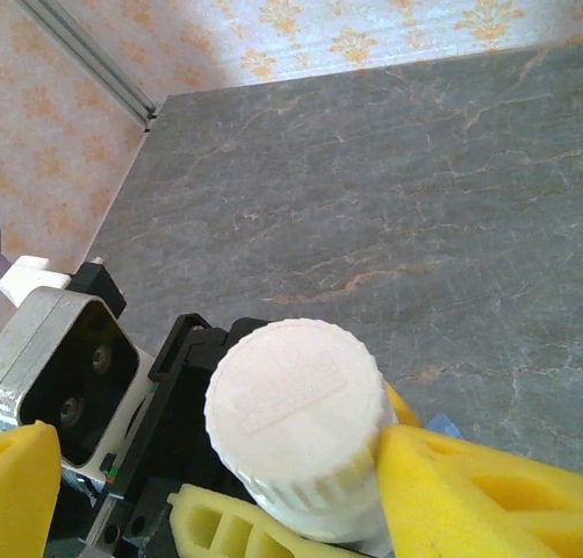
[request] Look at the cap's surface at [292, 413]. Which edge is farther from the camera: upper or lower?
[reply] upper
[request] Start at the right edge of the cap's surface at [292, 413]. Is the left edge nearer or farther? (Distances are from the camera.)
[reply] farther
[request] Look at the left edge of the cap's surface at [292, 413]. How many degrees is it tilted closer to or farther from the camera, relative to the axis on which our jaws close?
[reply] farther by 20 degrees
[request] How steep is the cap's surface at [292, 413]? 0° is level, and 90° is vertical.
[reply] 15 degrees
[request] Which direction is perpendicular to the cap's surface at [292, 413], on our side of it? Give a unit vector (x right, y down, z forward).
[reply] x=-0.22, y=-0.57, z=-0.79
